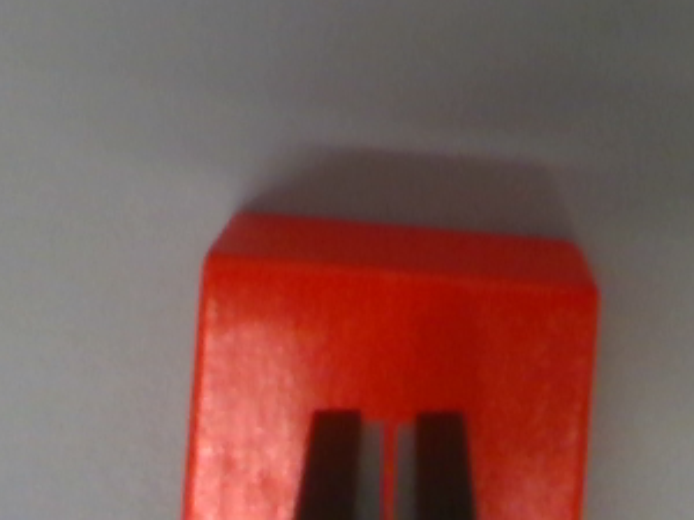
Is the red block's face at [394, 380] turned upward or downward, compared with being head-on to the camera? downward
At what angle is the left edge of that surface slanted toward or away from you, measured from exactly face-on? 4 degrees away from me
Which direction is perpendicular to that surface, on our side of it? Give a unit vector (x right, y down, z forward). [-0.10, 0.24, -0.97]
